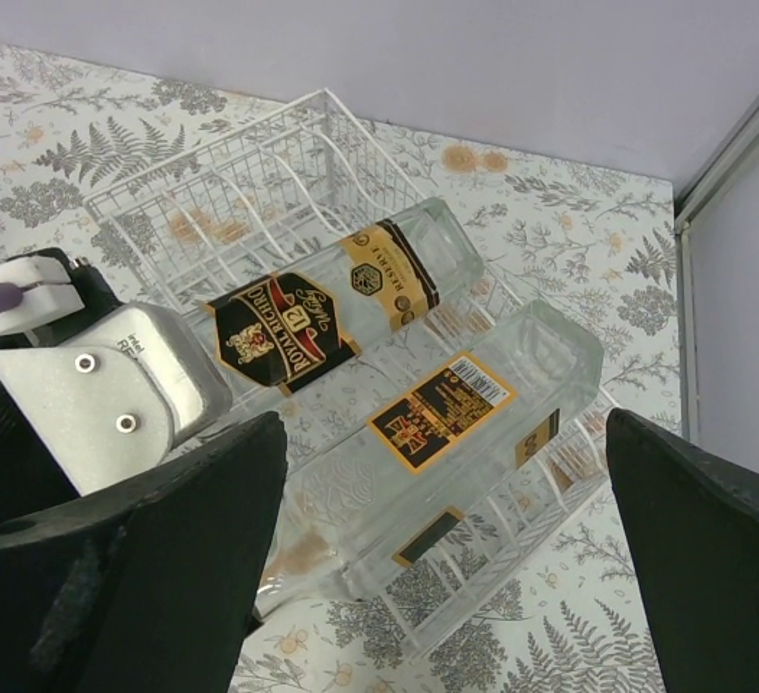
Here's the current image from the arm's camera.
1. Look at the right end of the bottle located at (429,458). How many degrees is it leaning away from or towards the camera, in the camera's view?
15° away from the camera
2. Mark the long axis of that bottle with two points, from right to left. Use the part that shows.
(585,325) and (256,604)
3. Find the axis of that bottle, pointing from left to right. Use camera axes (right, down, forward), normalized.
(0.78, -0.56, 0.28)
